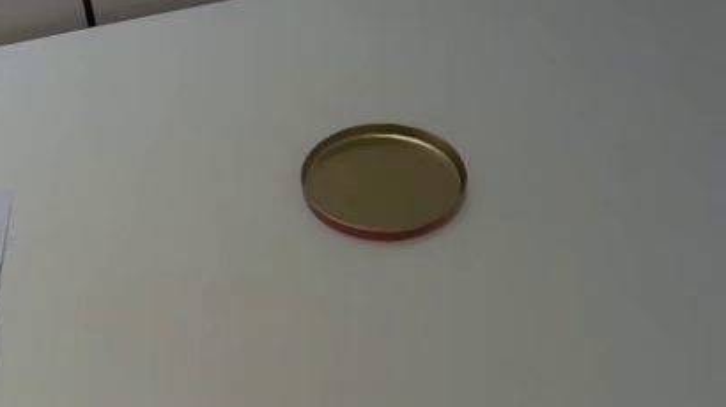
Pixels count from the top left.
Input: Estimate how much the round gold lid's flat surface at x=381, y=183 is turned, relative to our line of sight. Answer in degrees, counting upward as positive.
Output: 47
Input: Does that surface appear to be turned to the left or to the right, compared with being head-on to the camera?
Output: Right
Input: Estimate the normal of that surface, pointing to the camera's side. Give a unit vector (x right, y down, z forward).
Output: [0.08, -0.72, -0.69]
